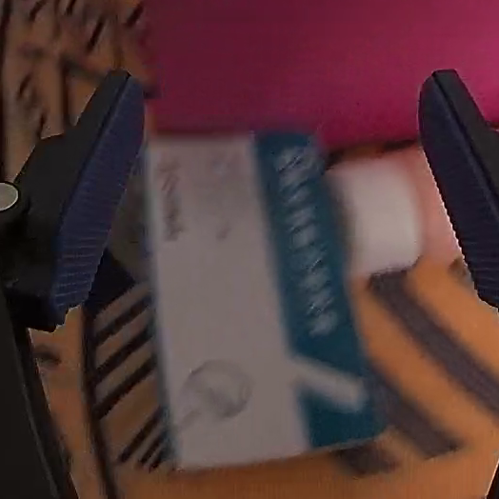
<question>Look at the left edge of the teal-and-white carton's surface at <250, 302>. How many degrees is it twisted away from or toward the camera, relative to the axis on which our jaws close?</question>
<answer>7 deg toward the camera.</answer>
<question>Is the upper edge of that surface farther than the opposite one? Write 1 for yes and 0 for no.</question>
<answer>1</answer>
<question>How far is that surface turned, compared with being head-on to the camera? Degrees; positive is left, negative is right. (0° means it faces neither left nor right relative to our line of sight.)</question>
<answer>-5</answer>
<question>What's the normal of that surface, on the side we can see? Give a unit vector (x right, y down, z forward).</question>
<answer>x=0.09, y=-0.30, z=-0.95</answer>
